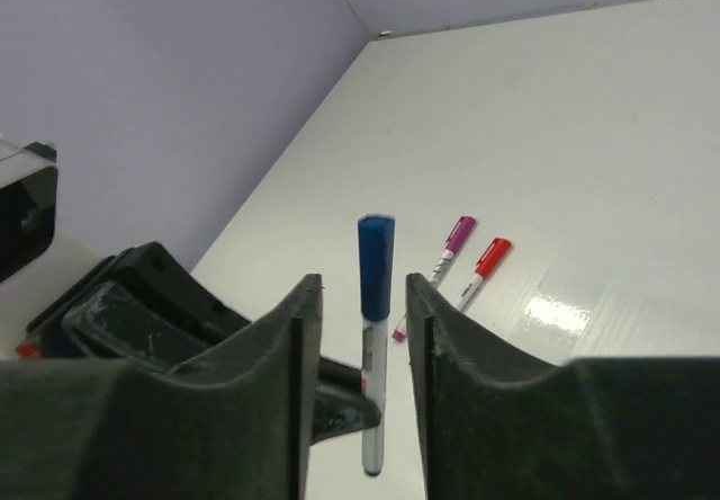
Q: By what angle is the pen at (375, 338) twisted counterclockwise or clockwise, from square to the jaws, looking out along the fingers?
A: 0°
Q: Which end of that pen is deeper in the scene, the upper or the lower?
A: lower
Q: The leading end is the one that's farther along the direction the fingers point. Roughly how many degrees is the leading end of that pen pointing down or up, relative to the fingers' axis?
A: 69° up
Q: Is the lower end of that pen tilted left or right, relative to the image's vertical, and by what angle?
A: 0°
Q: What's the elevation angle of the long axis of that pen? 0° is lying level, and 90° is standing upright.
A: 52°
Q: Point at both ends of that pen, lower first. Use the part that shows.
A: (374, 475) and (376, 215)
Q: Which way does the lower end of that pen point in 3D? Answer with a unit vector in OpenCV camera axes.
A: x=0.01, y=0.85, z=0.52
